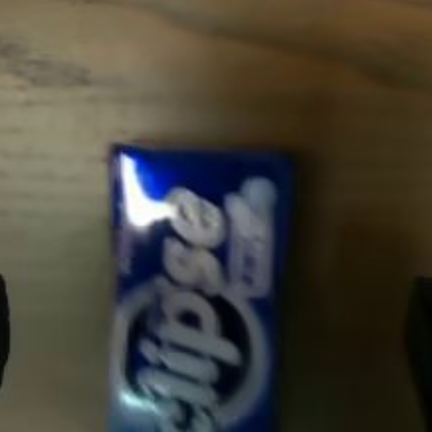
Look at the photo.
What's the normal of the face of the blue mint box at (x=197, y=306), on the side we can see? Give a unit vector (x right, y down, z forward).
(-0.08, 0.09, -0.99)
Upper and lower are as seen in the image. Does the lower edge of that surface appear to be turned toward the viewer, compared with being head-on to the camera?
No.
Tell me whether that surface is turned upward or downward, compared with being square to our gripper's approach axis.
Up.
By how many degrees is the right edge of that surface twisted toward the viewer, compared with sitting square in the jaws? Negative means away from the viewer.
4
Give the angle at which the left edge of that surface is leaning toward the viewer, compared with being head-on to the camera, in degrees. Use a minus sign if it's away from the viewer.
-6
